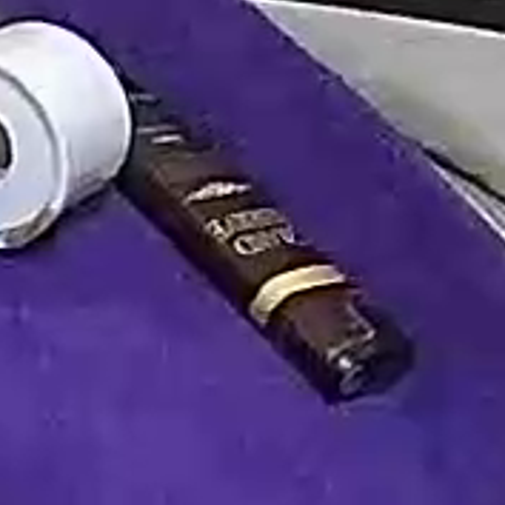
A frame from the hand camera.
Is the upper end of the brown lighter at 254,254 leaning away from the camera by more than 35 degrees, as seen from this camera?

no

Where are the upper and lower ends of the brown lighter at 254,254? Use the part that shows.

119,121 and 382,395

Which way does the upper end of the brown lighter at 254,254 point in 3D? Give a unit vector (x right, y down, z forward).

(-0.65, -0.64, 0.41)

